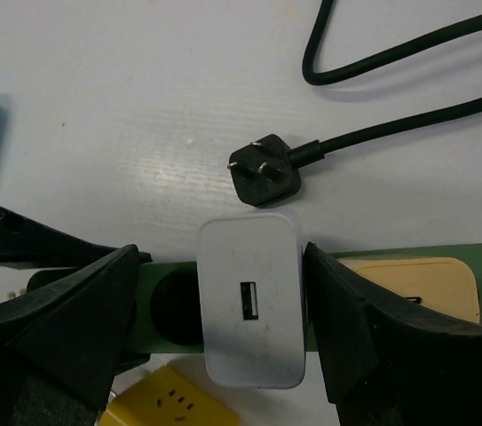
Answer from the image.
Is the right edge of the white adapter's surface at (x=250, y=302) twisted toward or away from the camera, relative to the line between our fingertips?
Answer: Toward.
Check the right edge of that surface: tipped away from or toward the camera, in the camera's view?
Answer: Toward.
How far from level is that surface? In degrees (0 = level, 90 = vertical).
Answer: 5°.
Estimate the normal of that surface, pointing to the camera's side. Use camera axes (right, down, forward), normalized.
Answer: (-0.20, -0.05, -0.98)
